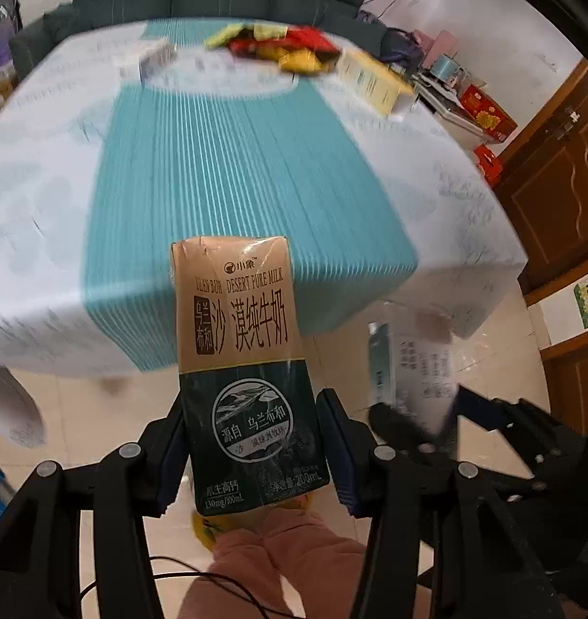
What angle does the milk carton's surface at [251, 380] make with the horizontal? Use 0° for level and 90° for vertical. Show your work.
Normal (right, down, forward): x=0.28, y=-0.29, z=-0.92
Up: x=0.30, y=-0.36, z=-0.88
Result: 5°

